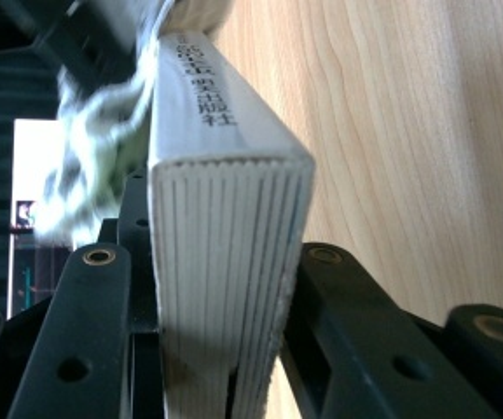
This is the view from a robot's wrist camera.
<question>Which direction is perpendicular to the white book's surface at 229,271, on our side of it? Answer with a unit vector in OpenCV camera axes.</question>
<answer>(0.17, 0.48, -0.86)</answer>
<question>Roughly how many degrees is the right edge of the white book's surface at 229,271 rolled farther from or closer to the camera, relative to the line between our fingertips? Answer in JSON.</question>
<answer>{"direction": "closer", "degrees": 2}</answer>
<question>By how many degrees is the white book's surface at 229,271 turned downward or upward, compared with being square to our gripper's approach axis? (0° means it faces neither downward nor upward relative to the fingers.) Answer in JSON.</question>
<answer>{"direction": "down", "degrees": 11}</answer>
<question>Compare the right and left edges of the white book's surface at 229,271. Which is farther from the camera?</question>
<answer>right</answer>
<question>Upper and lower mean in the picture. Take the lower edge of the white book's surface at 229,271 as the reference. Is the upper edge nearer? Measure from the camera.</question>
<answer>yes</answer>
